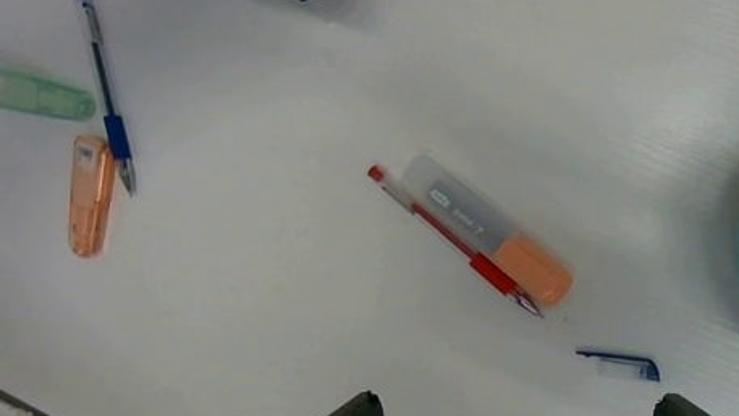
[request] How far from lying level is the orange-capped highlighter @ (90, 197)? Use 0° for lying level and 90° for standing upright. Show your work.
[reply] Ends: upper (96, 136); lower (84, 256)
Axis, lower to upper (right, down, forward): [0.24, -0.95, -0.22]
Up: [-0.46, 0.04, -0.89]
Result: 3 degrees
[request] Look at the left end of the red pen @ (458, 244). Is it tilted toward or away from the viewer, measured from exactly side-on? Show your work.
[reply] Ends: left (369, 168); right (542, 316)
Axis, right to left (right, down, forward): [-0.69, -0.60, 0.40]
Result: Away from the viewer
